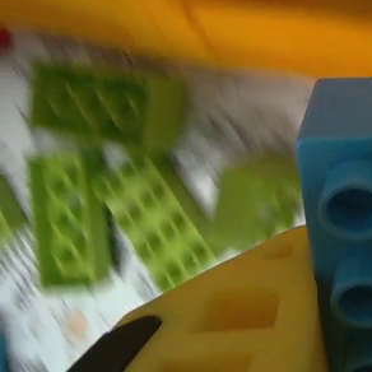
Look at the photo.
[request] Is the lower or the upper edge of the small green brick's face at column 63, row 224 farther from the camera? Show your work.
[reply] Normal (right, down, forward): x=-0.64, y=0.21, z=-0.74
Result: Lower.
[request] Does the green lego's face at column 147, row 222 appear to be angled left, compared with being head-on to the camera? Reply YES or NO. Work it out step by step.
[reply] Normal (right, down, forward): x=-0.57, y=0.15, z=-0.81
Result: YES
